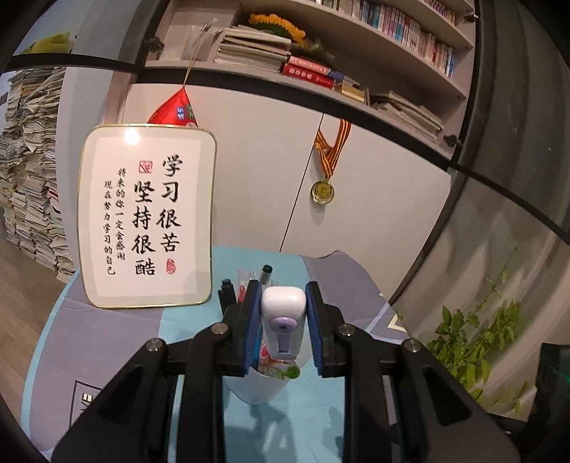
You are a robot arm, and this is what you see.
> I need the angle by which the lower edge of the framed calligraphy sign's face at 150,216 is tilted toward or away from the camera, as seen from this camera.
away by 3 degrees
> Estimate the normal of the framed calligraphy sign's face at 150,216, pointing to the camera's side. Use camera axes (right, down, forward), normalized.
(0.52, 0.11, -0.85)
